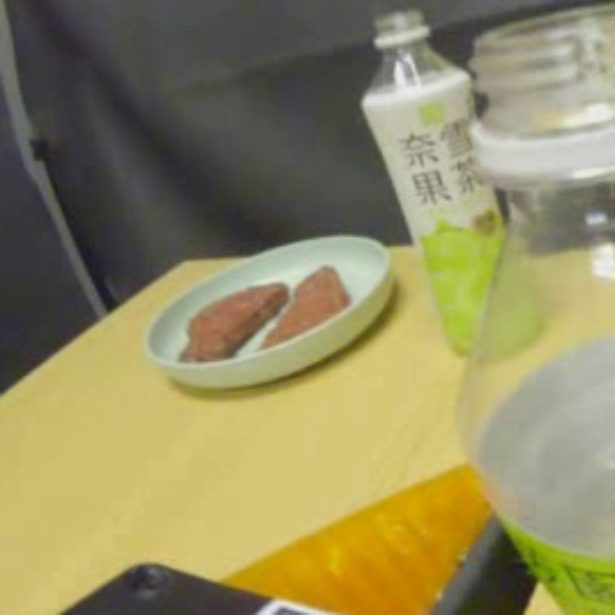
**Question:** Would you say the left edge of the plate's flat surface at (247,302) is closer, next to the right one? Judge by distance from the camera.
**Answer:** No.

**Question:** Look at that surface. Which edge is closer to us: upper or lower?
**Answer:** The lower edge.

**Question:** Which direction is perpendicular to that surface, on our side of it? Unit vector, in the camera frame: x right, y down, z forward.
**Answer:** x=-0.33, y=-0.85, z=-0.41

